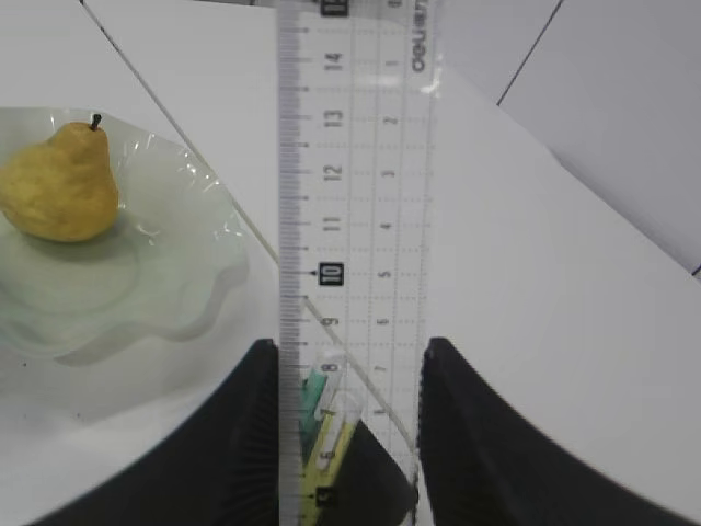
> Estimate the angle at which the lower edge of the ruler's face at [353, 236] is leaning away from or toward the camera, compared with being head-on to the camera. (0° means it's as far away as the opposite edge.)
10° away
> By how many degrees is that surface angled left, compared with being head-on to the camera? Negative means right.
-3
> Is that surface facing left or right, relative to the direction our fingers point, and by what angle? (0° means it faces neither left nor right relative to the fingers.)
1° right
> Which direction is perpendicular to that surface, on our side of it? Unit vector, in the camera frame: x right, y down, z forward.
[0.04, 0.23, -0.97]
